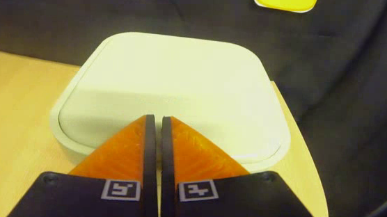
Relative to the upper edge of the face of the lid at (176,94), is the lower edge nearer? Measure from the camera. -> Yes
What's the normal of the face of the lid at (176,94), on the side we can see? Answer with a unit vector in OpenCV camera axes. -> x=0.17, y=-0.67, z=-0.73
